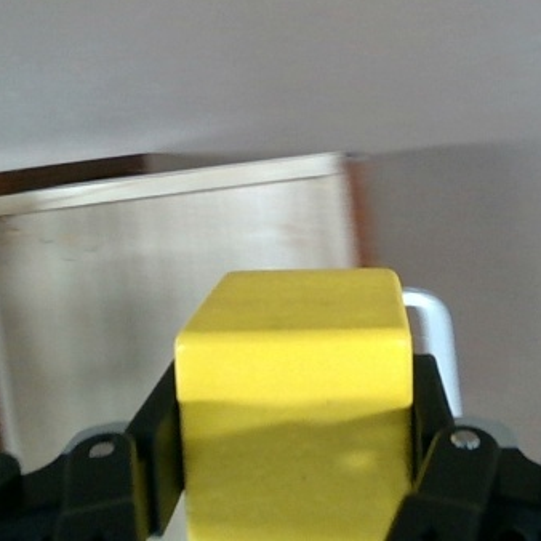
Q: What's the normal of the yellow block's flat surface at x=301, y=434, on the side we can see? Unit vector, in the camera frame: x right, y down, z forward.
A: x=-0.14, y=0.20, z=-0.97
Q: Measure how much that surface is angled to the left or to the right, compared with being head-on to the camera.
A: 5° left.
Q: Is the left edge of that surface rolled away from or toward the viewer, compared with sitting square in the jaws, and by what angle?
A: 2° away.
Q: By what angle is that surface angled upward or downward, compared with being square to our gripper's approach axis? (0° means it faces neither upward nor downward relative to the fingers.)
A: 5° up.
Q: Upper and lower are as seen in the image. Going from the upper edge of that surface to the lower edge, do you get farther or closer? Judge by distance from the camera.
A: Farther.
